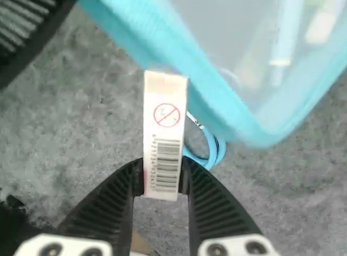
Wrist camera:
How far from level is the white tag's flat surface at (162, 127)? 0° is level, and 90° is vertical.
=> 8 degrees
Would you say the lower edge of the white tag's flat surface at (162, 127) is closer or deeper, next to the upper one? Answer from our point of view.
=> Deeper
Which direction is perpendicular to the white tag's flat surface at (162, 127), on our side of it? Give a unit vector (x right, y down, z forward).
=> (0.03, 0.51, -0.86)
